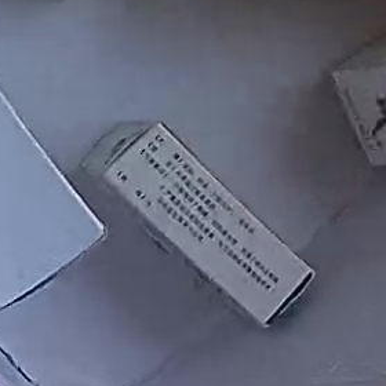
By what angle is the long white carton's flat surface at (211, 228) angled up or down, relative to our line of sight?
down by 6 degrees
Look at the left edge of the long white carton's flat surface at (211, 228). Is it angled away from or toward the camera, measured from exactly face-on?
toward
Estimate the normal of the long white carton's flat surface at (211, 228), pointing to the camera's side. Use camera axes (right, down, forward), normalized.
[0.34, 0.07, -0.94]
